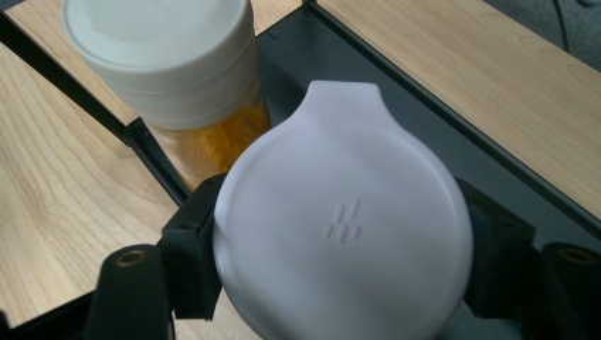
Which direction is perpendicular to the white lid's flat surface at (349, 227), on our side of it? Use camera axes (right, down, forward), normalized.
x=-0.02, y=-0.34, z=-0.94
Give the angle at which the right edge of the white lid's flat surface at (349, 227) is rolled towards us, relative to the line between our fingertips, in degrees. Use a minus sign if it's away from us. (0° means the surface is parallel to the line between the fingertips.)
2
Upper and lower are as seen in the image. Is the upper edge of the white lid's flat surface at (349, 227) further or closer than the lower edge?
Further.
